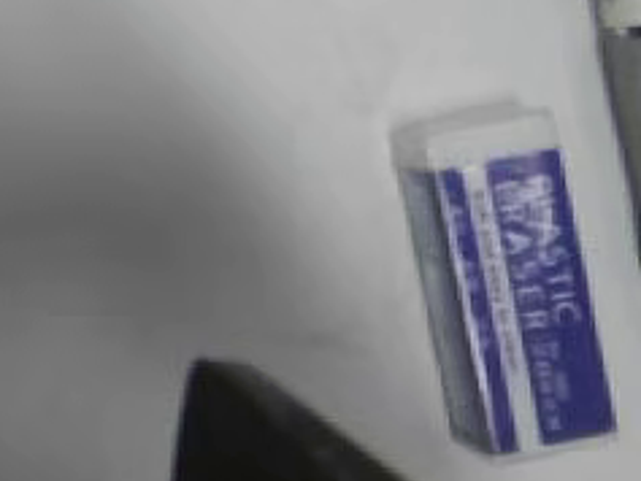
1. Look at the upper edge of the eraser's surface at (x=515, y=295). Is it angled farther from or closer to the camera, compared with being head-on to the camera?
Closer
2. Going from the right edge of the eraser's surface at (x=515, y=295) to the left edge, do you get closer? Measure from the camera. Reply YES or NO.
YES
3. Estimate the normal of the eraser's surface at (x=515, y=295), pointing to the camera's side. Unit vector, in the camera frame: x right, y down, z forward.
[0.34, 0.12, -0.93]
